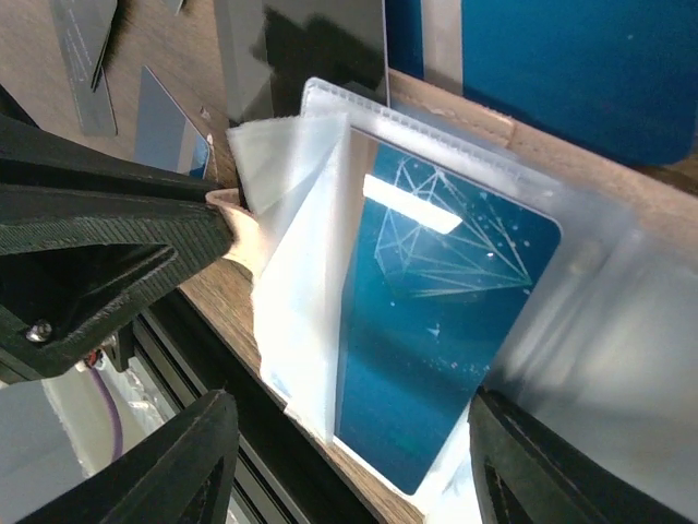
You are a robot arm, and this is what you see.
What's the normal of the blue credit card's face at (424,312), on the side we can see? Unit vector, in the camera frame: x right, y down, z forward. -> [-0.56, 0.36, -0.75]
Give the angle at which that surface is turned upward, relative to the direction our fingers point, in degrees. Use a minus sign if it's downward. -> -1
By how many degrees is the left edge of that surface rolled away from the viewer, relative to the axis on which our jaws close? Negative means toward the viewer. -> 33
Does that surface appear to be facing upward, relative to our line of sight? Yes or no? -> no
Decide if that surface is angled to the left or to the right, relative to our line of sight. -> left
